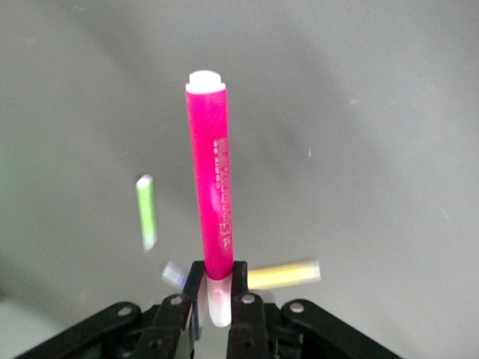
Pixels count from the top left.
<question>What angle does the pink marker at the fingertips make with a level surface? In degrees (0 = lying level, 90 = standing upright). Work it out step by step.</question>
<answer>Ends: lower column 224, row 326; upper column 203, row 70
Axis, upper to lower (right, down, forward): x=0.03, y=0.89, z=0.46
Up: x=-0.12, y=0.61, z=-0.79
Result: 10 deg</answer>
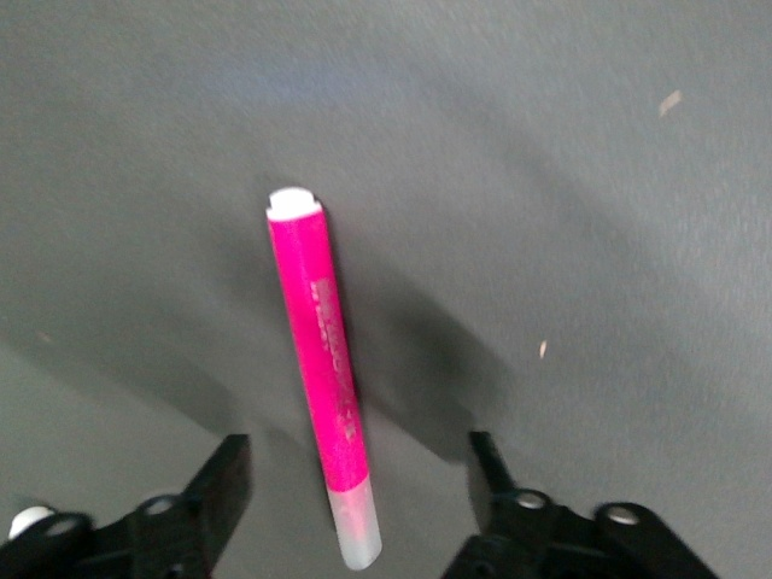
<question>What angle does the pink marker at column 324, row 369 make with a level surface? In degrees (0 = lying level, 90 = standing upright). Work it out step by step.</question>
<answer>Ends: upper column 286, row 188; lower column 366, row 567
Axis, lower to upper (right, down, forward): x=-0.14, y=-0.93, z=-0.33
Up: x=-0.14, y=0.34, z=-0.93
Result: 1 deg</answer>
